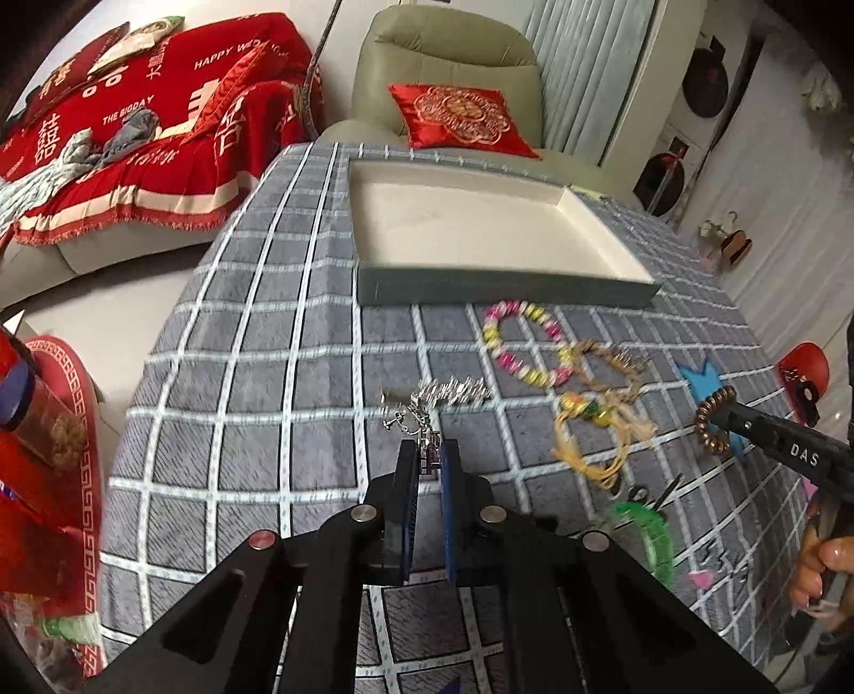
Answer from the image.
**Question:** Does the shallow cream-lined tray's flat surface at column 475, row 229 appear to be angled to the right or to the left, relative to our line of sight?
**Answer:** Right.

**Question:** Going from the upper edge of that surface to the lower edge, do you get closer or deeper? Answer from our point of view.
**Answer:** Closer.

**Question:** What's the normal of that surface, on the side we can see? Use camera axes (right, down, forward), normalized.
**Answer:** x=0.18, y=-0.63, z=-0.76

